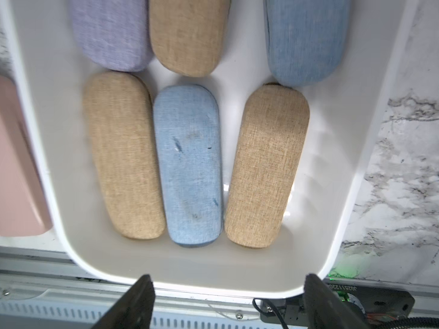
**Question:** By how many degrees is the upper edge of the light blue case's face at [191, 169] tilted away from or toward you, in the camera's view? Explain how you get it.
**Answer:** Normal (right, down, forward): [0.12, 0.25, -0.96]
Result: 15° toward

